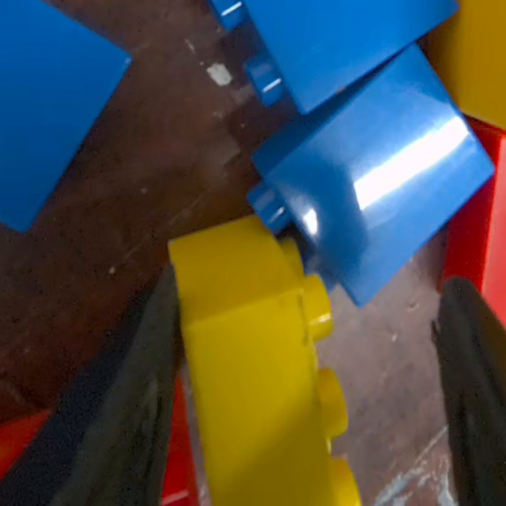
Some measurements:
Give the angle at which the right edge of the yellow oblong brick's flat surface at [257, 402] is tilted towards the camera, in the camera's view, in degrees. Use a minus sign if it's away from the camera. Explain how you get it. Normal (right, down, forward): x=0.13, y=0.32, z=-0.94
Result: -10
